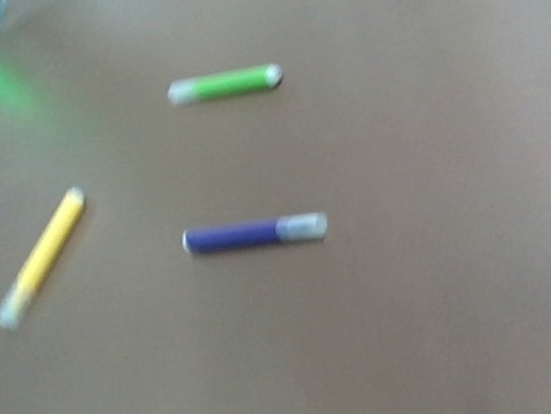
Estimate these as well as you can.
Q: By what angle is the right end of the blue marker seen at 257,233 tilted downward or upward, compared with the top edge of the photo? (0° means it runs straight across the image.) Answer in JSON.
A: {"direction": "up", "degrees": 7}
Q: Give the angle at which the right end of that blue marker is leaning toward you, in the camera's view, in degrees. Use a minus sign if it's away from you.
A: 41
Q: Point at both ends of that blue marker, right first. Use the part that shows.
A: 327,224 and 182,243
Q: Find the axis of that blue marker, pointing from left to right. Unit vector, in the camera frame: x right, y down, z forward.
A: (0.77, -0.13, -0.63)
